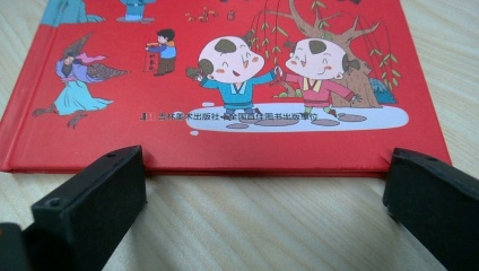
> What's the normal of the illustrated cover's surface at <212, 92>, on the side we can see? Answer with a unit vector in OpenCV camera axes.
[-0.02, -0.44, -0.90]
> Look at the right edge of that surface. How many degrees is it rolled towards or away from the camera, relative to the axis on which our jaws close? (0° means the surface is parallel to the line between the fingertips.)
Towards by 2 deg
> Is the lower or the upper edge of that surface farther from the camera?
Upper
